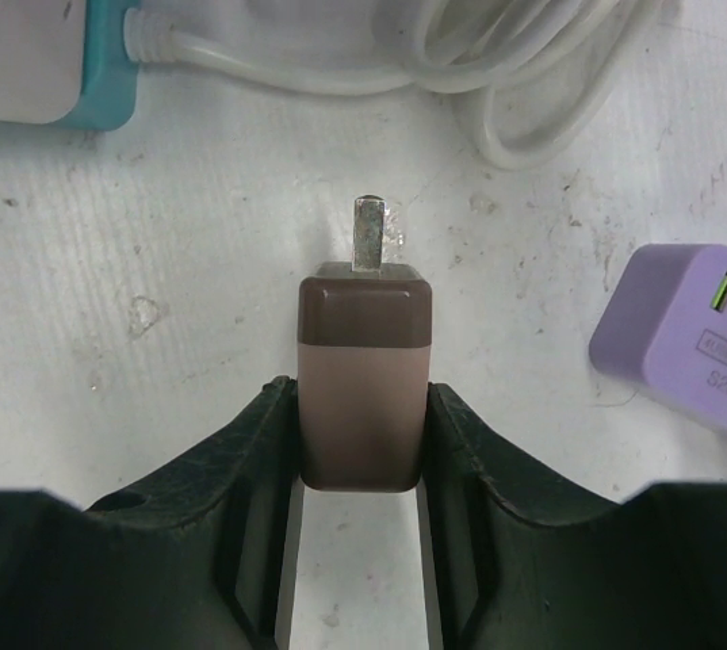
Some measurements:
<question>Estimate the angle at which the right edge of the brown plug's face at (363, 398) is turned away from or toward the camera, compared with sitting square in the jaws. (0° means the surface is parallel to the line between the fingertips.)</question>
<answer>2 degrees away from the camera</answer>
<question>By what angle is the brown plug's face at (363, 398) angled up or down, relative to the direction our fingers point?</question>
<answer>37 degrees up</answer>
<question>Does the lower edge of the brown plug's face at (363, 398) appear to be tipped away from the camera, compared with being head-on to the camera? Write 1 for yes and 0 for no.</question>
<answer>1</answer>
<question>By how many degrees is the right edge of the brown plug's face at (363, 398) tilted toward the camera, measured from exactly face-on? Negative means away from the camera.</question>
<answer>-2</answer>
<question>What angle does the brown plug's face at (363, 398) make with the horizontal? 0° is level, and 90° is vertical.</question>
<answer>10 degrees</answer>
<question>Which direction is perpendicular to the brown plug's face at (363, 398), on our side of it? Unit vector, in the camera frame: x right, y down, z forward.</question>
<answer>x=0.03, y=0.22, z=-0.97</answer>
